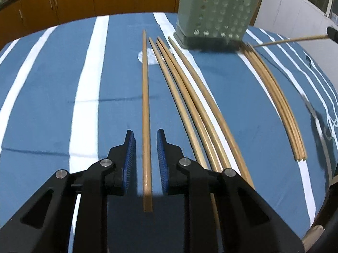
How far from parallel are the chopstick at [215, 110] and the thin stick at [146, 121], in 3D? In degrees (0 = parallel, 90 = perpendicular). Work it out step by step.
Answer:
Ends: upper [168, 37]; lower [250, 189]
Axis, lower to upper (right, down, forward): x=-0.32, y=-0.87, z=0.39
Other ends: upper [144, 30]; lower [147, 212]
Other axis, lower to upper: x=-0.10, y=-0.89, z=0.44
Result: 13°
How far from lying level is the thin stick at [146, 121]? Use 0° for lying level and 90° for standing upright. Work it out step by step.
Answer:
Ends: upper [144, 30]; lower [147, 212]
Axis, lower to upper (right, down, forward): x=-0.10, y=-0.89, z=0.44
Up: x=0.17, y=-0.45, z=-0.88
Result: 0°
